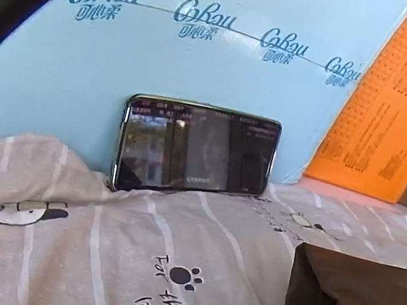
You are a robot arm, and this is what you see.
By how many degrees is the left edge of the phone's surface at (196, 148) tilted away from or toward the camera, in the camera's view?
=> toward by 30°
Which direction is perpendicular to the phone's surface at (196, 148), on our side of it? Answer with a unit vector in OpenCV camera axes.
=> (0.52, 0.01, -0.86)
